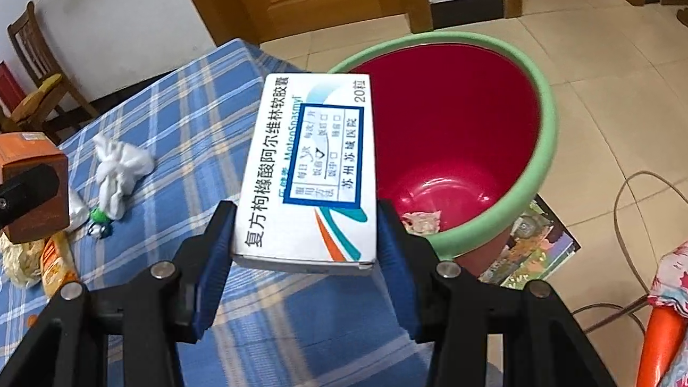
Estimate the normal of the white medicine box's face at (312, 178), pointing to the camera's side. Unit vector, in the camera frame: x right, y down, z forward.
(0.04, -0.42, -0.91)

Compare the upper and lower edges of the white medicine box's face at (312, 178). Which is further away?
upper

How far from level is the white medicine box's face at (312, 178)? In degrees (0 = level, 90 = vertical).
19 deg

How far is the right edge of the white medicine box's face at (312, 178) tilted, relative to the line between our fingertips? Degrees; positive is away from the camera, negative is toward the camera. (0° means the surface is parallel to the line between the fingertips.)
-4

